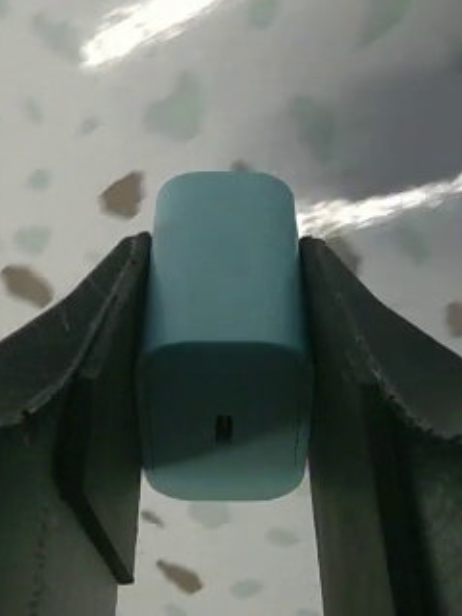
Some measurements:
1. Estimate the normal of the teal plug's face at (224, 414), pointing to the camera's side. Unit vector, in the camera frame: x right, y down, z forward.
x=0.01, y=0.65, z=-0.76
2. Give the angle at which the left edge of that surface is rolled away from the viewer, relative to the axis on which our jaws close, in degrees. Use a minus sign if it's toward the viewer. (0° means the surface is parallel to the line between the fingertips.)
-1
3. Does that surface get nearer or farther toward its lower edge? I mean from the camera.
farther
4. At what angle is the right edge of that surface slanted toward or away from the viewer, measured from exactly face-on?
0°
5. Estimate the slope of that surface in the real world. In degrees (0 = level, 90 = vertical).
28°
